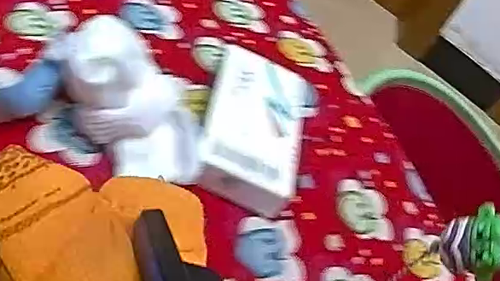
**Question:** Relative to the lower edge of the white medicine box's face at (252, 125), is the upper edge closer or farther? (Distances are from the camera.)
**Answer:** Farther.

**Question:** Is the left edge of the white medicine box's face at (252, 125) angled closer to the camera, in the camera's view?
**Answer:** Yes.

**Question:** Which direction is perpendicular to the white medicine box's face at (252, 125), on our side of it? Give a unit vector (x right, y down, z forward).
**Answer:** [0.46, -0.58, -0.68]

